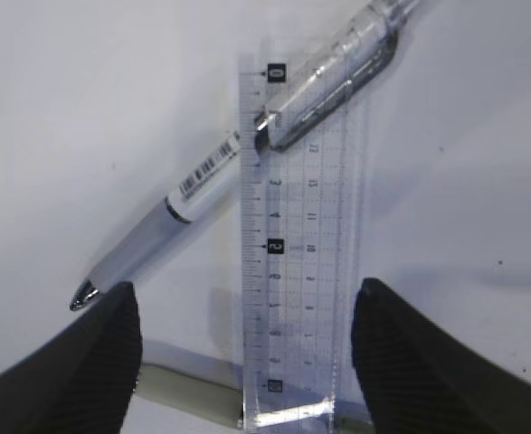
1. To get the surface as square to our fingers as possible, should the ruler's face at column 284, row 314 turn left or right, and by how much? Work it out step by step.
Normal (right, down, forward): [0.00, 0.32, -0.95]
Fingers: [-0.06, -0.45, 0.89]
Result: Turn it right by 4°
